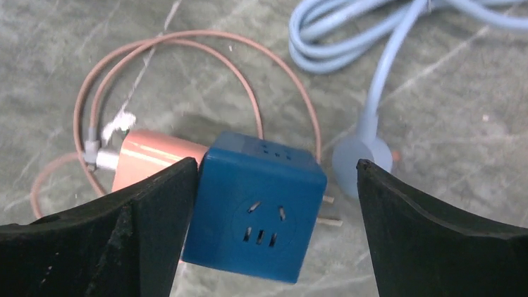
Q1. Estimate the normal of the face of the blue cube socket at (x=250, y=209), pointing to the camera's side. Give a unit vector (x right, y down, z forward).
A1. x=-0.09, y=0.18, z=-0.98

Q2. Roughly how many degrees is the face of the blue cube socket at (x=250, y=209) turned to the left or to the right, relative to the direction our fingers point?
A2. Left by 1 degree.

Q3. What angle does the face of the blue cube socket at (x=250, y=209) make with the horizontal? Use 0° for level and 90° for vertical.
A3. 1 degree.

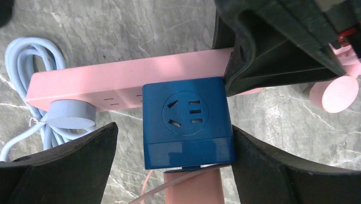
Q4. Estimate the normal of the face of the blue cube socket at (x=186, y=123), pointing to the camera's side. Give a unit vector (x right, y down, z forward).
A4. x=-0.04, y=-0.32, z=-0.95

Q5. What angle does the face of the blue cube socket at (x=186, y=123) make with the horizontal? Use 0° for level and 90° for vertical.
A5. 31 degrees.

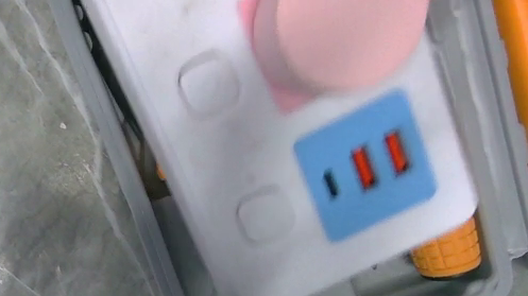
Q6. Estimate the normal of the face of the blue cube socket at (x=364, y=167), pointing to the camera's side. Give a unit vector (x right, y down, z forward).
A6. x=0.35, y=0.01, z=-0.94

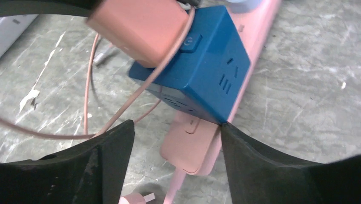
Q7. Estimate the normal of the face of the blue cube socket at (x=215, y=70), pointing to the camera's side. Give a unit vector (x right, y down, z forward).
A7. x=0.70, y=0.25, z=-0.67

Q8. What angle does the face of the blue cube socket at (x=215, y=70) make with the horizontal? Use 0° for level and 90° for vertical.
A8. 57 degrees.

